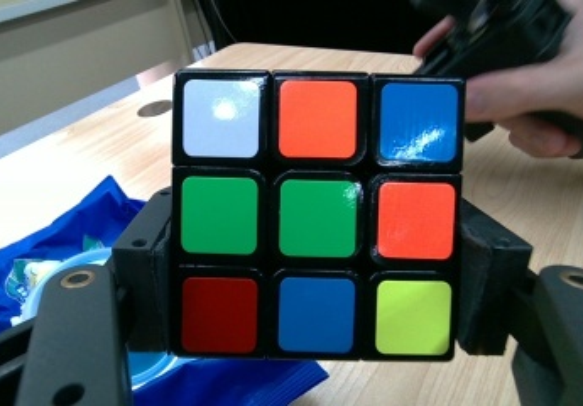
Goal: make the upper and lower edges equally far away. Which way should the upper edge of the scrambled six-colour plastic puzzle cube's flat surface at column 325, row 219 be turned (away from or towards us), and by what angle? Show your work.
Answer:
Normal (right, down, forward): [0.03, 0.03, -1.00]
Result: Turn it 4° away from us
